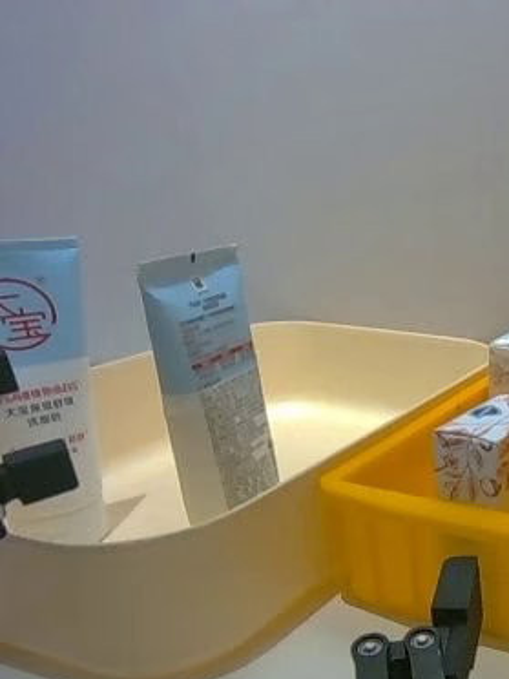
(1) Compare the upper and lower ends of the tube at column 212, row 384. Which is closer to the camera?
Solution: Upper.
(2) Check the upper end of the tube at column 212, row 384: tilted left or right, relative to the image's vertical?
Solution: Left.
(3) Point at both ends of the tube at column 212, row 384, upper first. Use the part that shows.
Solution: column 185, row 248 and column 239, row 514
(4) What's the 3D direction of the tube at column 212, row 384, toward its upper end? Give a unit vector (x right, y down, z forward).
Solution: (-0.14, -0.99, -0.09)
